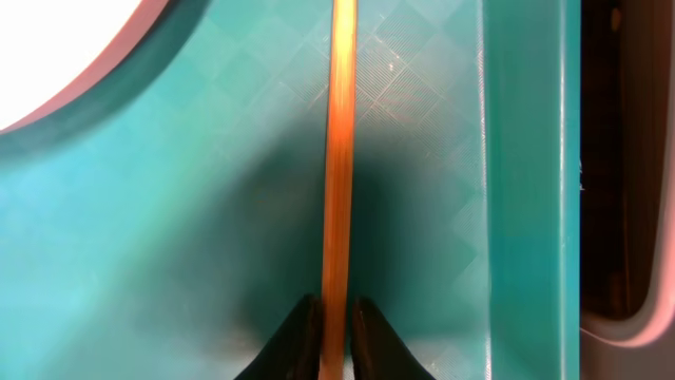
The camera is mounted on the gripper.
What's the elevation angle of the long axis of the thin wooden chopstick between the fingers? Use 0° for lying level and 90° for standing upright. 2°
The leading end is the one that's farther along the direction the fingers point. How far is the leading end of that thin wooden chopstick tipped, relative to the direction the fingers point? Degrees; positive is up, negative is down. 68
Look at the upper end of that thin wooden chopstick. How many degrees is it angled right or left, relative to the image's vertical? right by 2°
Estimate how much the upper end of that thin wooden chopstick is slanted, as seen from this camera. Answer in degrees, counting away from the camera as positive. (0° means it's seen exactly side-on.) -4
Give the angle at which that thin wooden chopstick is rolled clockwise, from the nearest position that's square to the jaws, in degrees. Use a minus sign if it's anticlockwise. 1
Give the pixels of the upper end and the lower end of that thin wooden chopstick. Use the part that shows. x=344, y=0 and x=332, y=379
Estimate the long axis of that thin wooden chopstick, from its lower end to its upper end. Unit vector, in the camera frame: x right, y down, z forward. [0.03, -1.00, -0.05]
